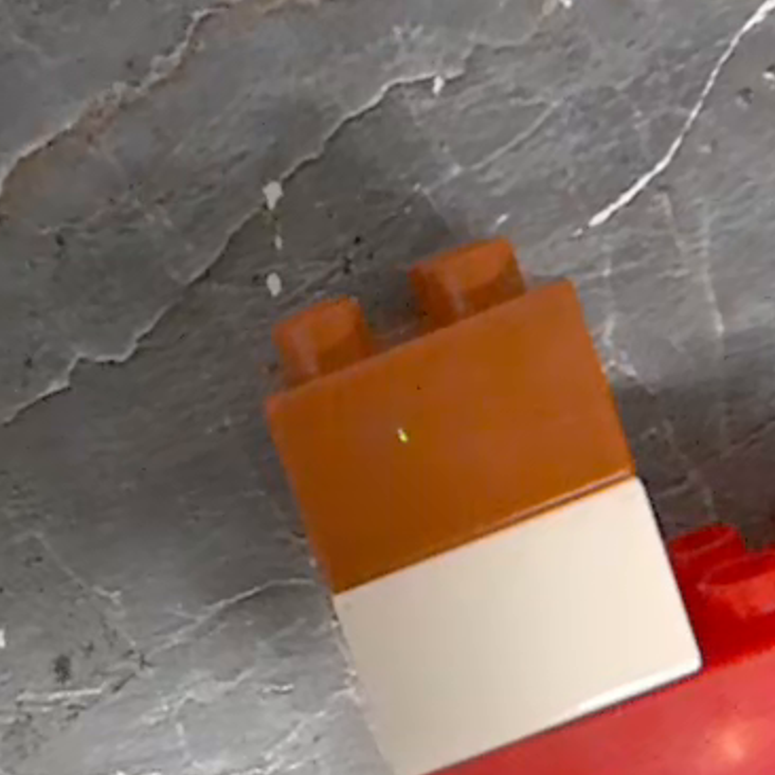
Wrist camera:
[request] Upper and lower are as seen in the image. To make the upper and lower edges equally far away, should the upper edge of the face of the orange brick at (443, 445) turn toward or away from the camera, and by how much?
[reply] turn it away from the camera by 5°
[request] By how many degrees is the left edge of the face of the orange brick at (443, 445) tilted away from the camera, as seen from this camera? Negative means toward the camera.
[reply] -6
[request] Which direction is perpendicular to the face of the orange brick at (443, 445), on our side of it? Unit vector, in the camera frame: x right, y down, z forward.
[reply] [0.07, 0.05, -1.00]
